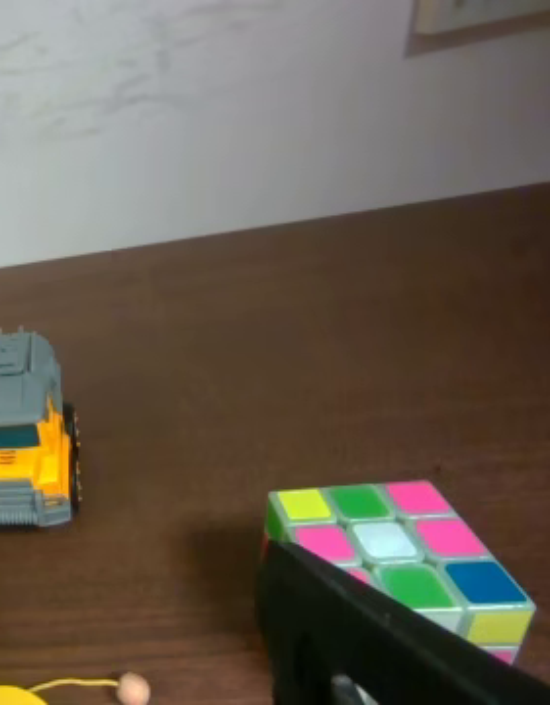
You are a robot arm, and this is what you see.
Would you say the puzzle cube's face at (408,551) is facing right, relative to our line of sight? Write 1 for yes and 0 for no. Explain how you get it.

Normal (right, down, forward): [0.08, -0.85, -0.52]
Result: 1

